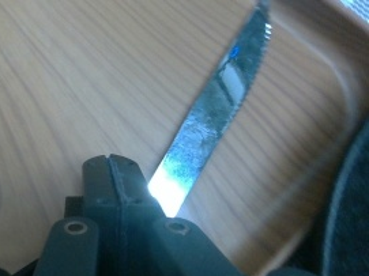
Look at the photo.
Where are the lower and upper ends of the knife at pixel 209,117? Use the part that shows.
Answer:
157,208 and 274,4
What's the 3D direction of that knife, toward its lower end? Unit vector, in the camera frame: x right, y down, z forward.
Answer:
x=-0.45, y=0.83, z=-0.34
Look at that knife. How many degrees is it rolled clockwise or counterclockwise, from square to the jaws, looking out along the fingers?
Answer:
34° clockwise
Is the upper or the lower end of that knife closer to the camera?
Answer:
the lower end
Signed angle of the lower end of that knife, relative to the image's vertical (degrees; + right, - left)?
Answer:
-30
